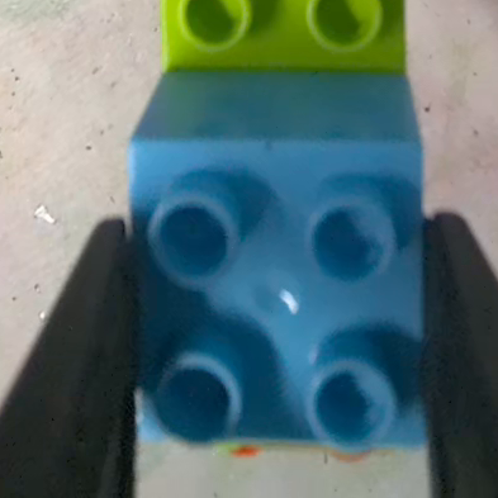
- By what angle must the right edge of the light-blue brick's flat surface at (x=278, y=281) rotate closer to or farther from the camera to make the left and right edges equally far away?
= Turn it farther from the camera by 3°.
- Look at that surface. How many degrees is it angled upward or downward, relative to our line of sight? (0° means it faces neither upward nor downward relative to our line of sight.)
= Down by 25°.
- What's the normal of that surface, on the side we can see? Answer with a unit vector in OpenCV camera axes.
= x=-0.08, y=0.40, z=-0.91
